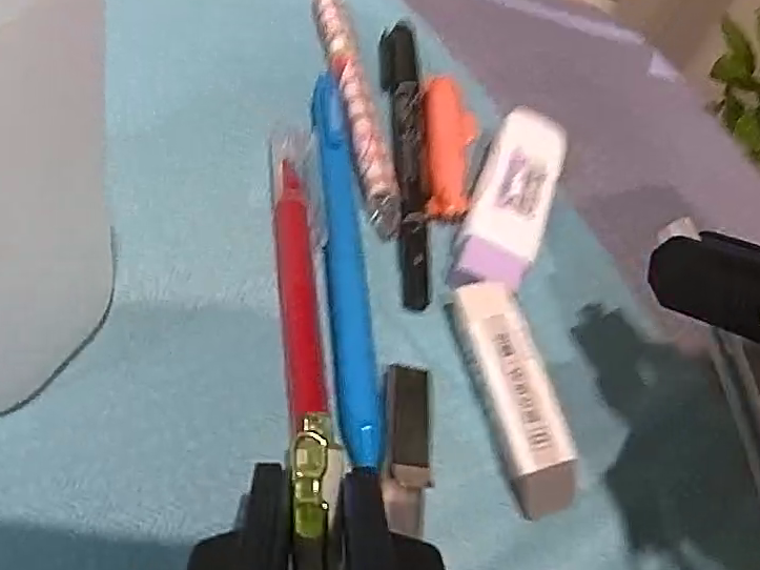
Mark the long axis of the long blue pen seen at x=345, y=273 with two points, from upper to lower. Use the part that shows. x=327, y=73 and x=362, y=474
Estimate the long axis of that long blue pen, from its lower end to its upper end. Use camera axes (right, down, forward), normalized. (-0.10, -0.84, 0.54)
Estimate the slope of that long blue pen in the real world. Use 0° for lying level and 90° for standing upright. 1°
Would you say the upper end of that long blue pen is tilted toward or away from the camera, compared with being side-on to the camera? away from the camera
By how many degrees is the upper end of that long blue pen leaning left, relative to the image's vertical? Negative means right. 5
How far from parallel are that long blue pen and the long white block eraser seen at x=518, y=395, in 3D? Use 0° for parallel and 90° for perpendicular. 11°
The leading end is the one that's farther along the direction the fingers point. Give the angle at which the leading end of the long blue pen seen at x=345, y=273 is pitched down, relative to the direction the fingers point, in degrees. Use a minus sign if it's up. -45
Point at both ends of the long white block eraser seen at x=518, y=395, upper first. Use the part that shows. x=474, y=279 and x=559, y=512
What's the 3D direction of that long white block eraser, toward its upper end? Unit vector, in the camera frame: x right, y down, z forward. (-0.27, -0.84, 0.47)
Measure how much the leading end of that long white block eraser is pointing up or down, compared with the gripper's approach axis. 47° up
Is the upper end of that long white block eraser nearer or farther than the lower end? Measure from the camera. farther
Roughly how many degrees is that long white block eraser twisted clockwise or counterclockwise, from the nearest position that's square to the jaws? 18° counterclockwise
